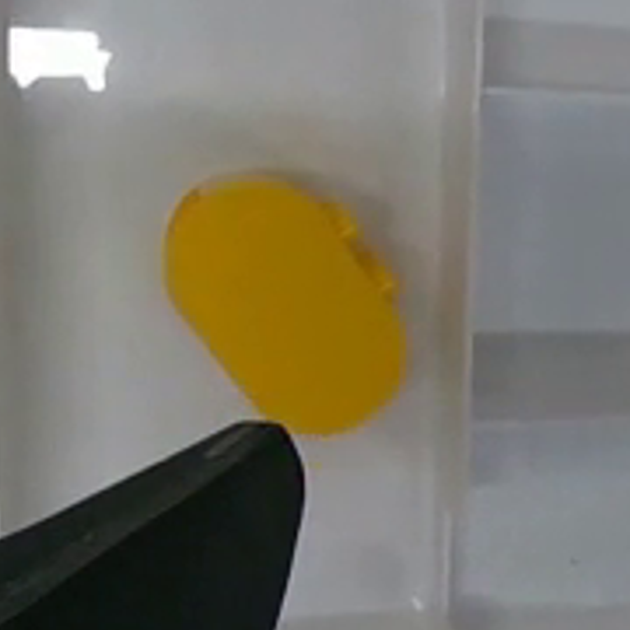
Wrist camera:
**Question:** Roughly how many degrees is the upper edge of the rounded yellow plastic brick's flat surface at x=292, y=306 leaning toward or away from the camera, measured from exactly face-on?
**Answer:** 11 degrees toward the camera

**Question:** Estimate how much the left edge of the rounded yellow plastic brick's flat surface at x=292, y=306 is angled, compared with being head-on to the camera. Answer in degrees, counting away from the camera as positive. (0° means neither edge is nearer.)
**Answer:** -4

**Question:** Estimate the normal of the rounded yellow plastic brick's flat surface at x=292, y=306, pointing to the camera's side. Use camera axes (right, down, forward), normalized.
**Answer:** [0.08, 0.19, -0.98]

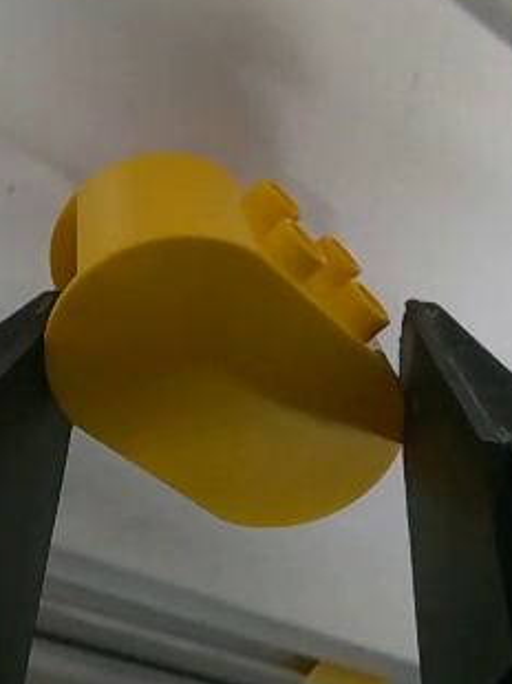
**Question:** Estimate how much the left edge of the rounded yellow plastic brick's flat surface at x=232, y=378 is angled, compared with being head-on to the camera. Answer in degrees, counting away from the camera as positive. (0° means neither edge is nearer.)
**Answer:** -4

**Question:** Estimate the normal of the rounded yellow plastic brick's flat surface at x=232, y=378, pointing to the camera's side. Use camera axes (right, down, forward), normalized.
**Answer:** [0.07, 0.56, -0.82]

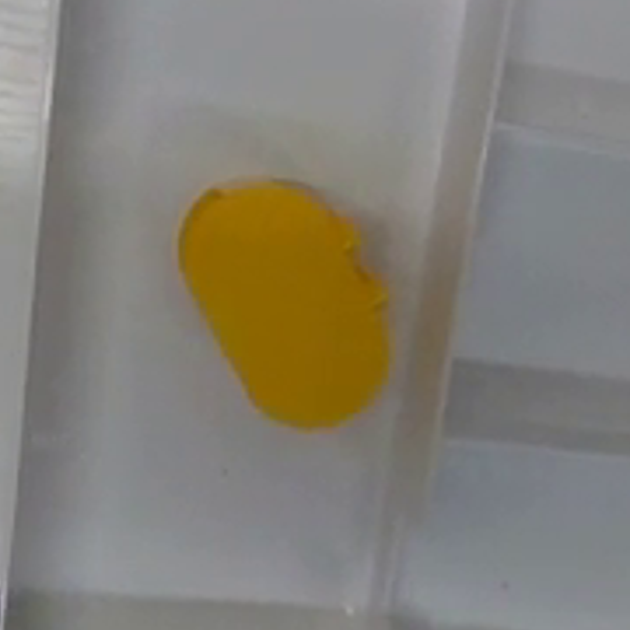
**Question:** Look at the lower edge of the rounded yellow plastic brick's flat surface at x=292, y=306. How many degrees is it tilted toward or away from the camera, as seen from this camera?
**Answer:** 9 degrees away from the camera

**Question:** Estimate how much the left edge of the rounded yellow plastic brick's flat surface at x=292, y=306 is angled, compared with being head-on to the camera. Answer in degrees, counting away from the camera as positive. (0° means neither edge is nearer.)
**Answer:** -7

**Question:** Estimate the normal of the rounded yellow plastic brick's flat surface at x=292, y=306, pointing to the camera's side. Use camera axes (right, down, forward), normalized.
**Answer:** [0.14, 0.16, -0.98]

